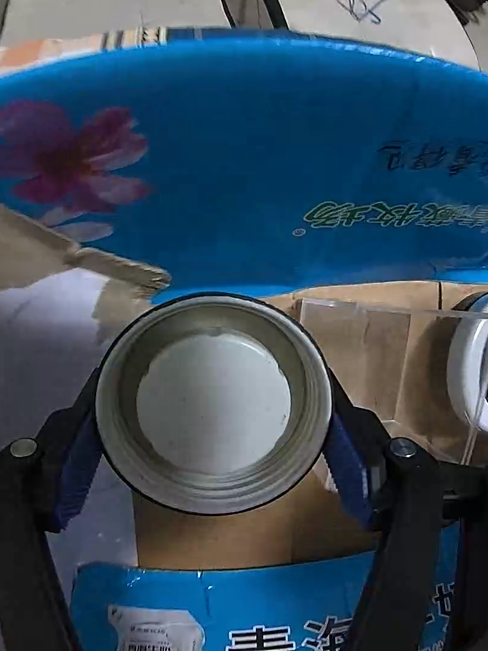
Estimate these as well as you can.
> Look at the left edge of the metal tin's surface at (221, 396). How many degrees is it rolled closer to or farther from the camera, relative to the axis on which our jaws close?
3 deg farther
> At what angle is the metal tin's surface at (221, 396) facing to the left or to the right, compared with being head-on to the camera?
0 deg
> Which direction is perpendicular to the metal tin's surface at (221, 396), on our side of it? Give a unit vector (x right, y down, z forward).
x=0.06, y=-0.02, z=-1.00
